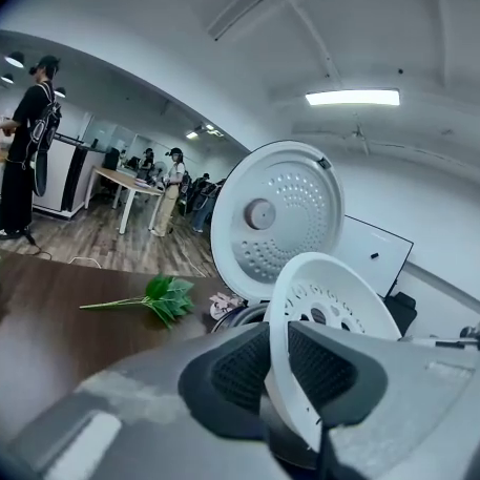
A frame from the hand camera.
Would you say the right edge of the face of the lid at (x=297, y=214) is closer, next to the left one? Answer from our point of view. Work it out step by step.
Normal (right, down, forward): [0.40, 0.30, -0.87]
Result: No.
